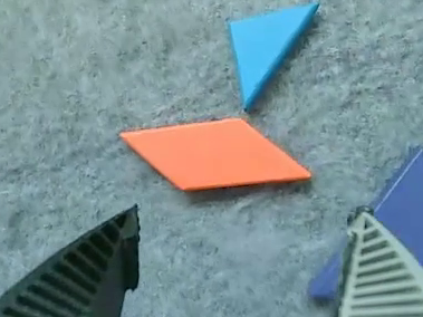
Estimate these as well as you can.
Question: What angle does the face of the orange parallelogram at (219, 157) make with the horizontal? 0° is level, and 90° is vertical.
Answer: 3°

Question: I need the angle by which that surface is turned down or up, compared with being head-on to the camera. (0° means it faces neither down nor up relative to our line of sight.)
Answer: up by 5°

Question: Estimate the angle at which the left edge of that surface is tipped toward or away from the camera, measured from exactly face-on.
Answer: away by 12°

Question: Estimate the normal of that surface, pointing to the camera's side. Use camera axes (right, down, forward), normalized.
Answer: [-0.22, -0.08, -0.97]

